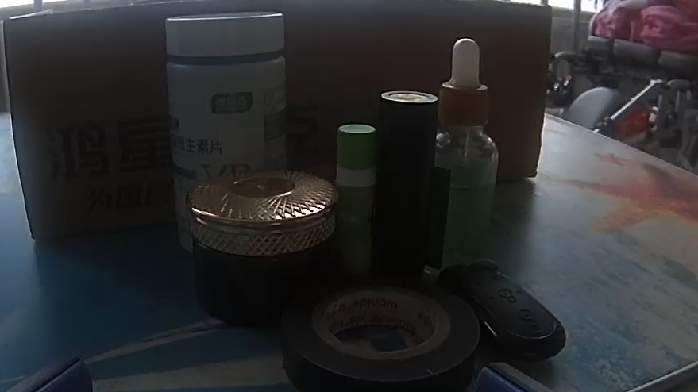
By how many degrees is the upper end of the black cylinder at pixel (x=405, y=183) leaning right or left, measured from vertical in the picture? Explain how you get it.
Ends: upper (x=410, y=91); lower (x=397, y=275)
Result: 4 degrees right

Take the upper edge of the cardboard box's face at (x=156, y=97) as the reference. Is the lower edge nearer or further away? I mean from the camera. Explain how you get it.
Normal (right, down, forward): [0.37, 0.32, -0.87]
Result: Further away

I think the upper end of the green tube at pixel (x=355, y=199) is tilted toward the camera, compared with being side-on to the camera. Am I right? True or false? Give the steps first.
Ends: upper (x=356, y=124); lower (x=354, y=275)
Axis, lower to upper (right, down, forward): [0.01, -0.99, -0.17]
Result: True

